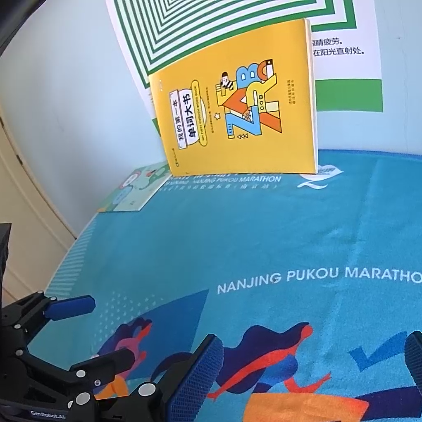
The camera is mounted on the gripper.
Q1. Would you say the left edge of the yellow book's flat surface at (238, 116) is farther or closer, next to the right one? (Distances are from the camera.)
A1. farther

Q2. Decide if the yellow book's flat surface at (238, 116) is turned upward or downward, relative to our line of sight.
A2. down

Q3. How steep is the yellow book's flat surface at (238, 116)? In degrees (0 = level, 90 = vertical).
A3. 73 degrees

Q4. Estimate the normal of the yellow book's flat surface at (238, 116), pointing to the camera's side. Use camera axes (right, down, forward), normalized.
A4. x=-0.65, y=0.43, z=-0.63

